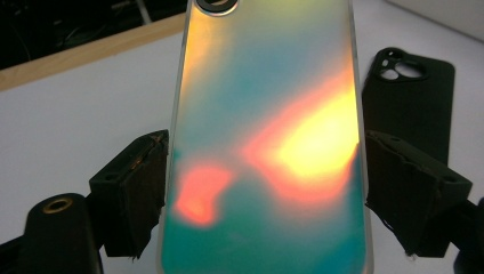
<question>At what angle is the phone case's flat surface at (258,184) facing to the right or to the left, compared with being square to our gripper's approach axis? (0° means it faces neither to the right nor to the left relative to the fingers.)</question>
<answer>3° right.</answer>
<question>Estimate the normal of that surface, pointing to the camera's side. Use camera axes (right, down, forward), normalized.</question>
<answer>[0.04, -0.08, -1.00]</answer>
